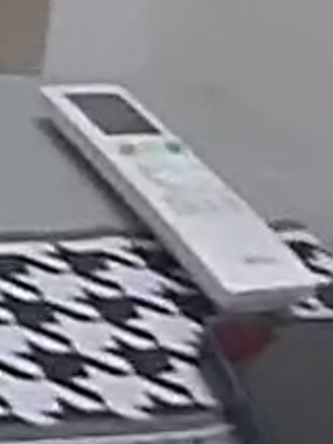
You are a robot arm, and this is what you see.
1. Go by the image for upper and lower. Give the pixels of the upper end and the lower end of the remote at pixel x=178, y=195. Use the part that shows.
x=55, y=75 and x=294, y=319
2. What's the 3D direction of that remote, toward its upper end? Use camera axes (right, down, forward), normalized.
[-0.50, -0.48, 0.72]
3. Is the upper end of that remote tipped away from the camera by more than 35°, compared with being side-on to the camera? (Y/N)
Y
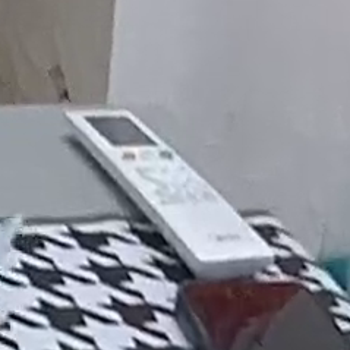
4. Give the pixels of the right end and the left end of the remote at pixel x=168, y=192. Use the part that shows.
x=258, y=284 and x=74, y=103
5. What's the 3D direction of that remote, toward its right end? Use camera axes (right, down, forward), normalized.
[0.49, 0.43, -0.76]
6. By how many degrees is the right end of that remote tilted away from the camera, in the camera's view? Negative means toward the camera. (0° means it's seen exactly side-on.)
-50
